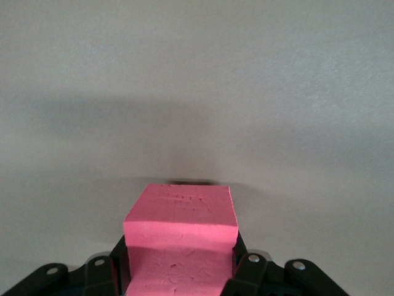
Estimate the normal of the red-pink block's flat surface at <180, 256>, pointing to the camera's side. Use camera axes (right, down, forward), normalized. x=-0.01, y=0.13, z=-0.99
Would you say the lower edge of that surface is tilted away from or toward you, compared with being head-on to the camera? away
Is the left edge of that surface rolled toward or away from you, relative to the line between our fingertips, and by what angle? away by 1 degree
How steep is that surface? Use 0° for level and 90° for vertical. 5 degrees
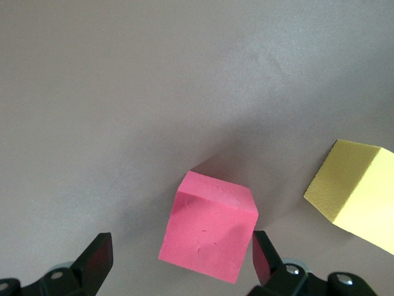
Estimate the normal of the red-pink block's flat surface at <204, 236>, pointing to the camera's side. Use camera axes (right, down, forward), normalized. x=-0.12, y=0.13, z=-0.98
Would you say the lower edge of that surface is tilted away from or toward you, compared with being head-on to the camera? away
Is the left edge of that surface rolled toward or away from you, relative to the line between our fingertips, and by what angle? away by 7 degrees
